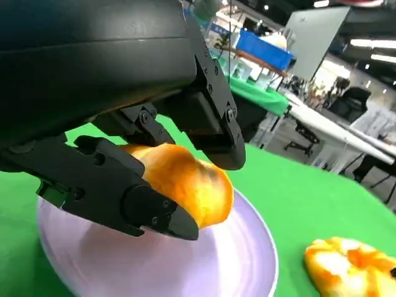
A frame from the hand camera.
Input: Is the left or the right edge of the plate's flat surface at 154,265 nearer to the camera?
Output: the left edge
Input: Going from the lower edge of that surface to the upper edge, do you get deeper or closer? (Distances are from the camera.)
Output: deeper
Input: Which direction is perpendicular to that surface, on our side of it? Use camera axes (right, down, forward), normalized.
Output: x=0.40, y=-0.84, z=-0.37
